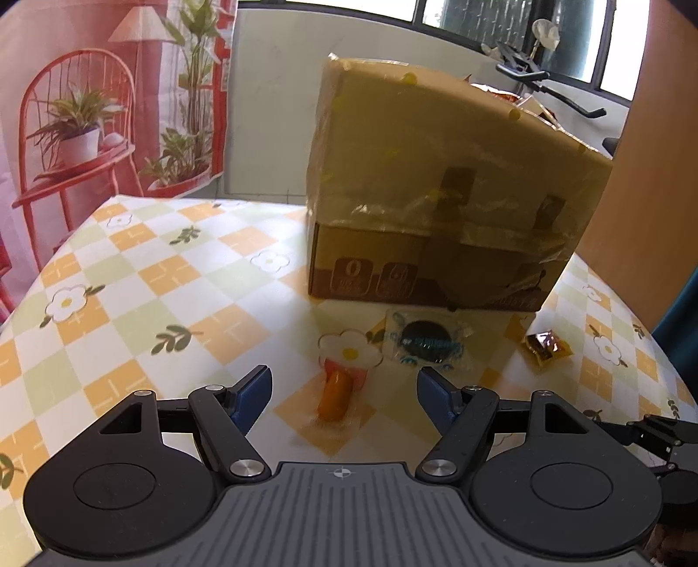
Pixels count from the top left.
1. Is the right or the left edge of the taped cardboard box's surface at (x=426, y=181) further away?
right
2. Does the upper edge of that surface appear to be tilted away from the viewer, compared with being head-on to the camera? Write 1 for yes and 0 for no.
0
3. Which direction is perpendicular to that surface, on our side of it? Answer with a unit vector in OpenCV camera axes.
(0.07, 0.61, -0.79)
